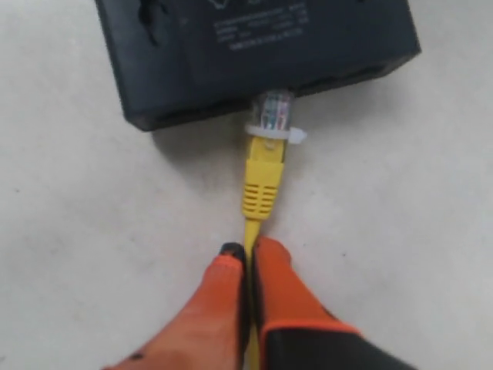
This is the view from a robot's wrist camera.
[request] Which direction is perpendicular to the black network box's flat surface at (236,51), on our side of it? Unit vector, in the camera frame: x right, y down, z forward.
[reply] [0.09, 0.06, -0.99]
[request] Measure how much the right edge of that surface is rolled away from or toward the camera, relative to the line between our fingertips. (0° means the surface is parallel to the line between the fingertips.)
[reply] Away from the camera by 4°.
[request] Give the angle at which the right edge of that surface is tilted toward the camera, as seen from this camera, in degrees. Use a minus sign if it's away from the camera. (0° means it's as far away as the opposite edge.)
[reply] -4
